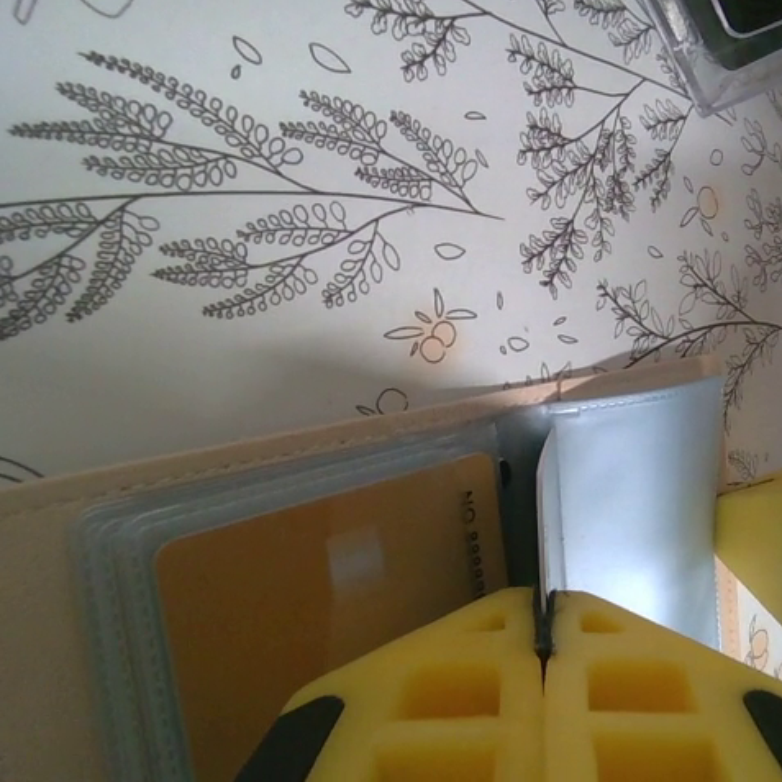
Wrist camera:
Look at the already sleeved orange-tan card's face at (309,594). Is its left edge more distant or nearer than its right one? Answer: Nearer
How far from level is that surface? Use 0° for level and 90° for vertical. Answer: 3°
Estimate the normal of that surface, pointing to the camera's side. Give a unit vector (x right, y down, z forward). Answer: [0.51, 0.01, -0.86]
